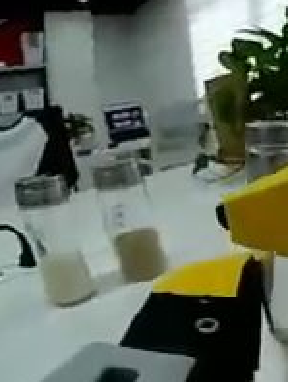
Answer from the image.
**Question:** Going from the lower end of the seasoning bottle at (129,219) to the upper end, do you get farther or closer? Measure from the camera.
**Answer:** closer

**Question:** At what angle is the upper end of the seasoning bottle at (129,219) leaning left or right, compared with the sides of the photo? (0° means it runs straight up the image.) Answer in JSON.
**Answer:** {"direction": "left", "degrees": 16}

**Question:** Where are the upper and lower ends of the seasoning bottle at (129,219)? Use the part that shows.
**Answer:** (113,157) and (148,280)

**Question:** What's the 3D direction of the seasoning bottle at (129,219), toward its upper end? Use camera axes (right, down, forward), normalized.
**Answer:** (-0.22, -0.96, -0.17)

